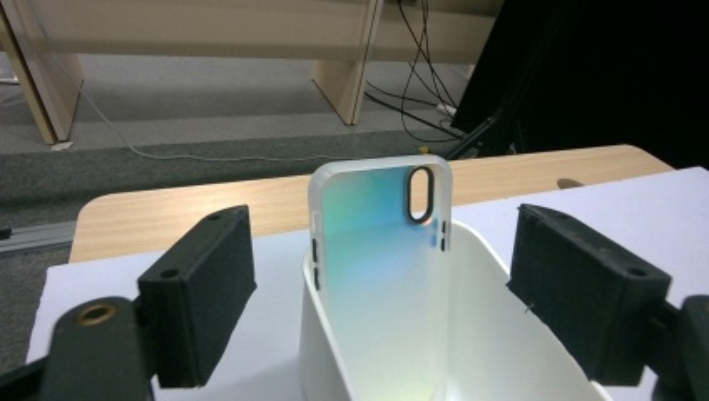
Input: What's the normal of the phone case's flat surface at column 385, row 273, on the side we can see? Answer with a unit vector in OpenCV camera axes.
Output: [0.39, 0.27, -0.88]
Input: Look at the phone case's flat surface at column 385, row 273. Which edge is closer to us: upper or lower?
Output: Upper.
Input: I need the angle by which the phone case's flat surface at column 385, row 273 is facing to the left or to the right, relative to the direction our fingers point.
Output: Right by 23°.
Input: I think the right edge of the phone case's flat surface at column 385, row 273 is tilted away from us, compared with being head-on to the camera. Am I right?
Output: Yes.
